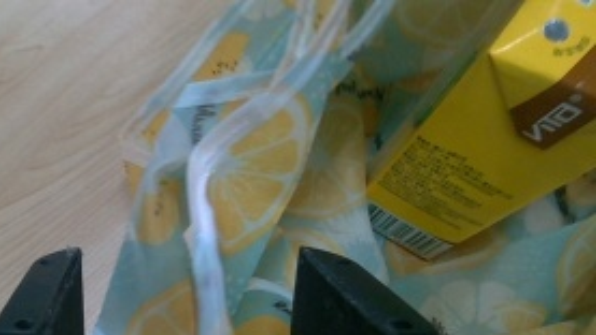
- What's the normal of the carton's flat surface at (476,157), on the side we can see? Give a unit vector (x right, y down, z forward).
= [-0.42, 0.74, -0.53]
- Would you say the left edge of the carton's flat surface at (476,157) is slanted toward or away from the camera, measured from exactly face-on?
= Away from the camera
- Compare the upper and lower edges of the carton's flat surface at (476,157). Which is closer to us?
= The upper edge
